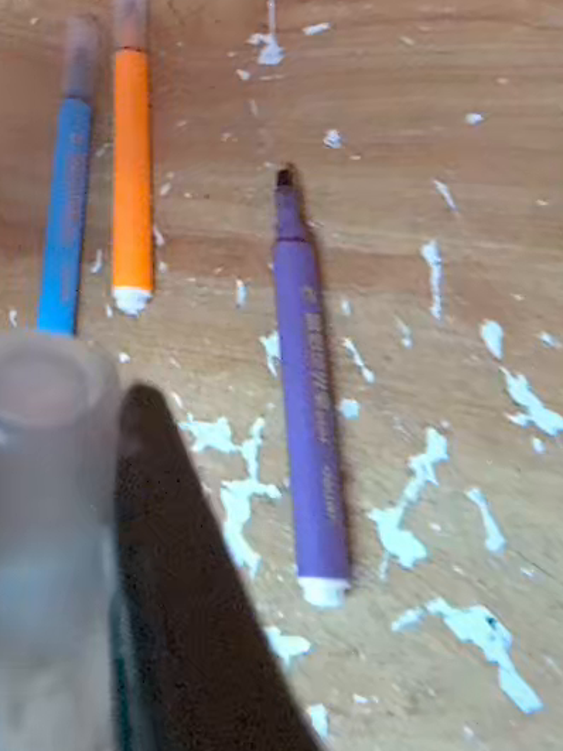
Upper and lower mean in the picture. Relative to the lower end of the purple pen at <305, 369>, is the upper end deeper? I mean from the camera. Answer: yes
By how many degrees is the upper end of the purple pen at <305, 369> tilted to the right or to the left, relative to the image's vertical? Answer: 5 deg to the left
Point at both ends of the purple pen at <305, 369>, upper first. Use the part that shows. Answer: <286, 167> and <328, 607>
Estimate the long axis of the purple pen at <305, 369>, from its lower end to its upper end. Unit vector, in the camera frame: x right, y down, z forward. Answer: x=-0.04, y=-0.98, z=0.19
